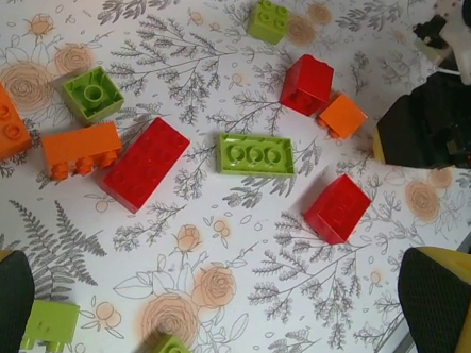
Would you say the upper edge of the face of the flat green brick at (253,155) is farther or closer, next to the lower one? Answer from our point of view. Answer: Farther.
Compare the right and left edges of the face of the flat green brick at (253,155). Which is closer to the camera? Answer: Left.
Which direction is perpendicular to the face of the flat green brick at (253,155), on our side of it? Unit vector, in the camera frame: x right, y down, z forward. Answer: [0.38, -0.23, -0.89]
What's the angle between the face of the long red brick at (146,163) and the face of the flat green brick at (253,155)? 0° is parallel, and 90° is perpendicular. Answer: 1 degree.
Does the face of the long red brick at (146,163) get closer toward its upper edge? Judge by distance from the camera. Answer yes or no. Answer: No.
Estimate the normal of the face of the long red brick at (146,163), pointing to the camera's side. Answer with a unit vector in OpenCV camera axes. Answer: [0.38, -0.26, -0.89]
